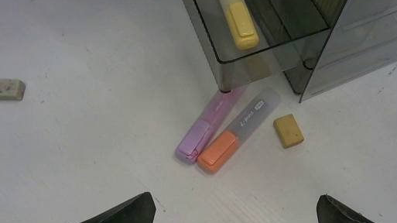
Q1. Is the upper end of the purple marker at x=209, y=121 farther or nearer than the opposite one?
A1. Farther.

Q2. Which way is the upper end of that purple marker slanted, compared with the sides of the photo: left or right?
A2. Right.

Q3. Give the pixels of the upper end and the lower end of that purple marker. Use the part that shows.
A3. x=238, y=82 and x=181, y=159

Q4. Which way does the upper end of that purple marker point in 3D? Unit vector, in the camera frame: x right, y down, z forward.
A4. x=0.56, y=-0.71, z=0.44

